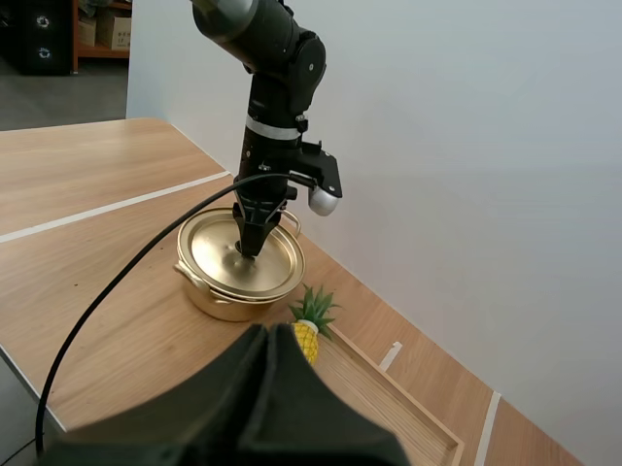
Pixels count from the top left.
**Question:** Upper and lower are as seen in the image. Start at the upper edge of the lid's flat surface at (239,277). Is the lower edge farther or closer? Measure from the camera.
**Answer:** Closer.

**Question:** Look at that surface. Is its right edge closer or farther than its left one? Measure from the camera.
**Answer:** Farther.

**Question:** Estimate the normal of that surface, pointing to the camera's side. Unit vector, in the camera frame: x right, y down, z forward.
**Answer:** x=0.39, y=-0.73, z=-0.56

